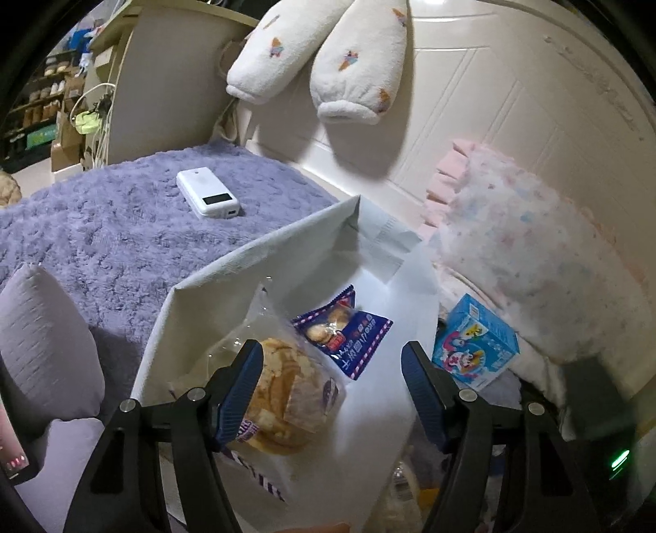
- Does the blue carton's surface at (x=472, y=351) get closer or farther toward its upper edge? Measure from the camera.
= closer
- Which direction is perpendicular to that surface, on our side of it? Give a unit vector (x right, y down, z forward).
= x=-0.48, y=0.30, z=-0.82
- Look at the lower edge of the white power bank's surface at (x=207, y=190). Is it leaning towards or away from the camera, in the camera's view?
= towards
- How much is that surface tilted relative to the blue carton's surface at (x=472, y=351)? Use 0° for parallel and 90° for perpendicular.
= 80 deg
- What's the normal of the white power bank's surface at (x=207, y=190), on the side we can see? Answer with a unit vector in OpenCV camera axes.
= x=0.34, y=-0.67, z=-0.66
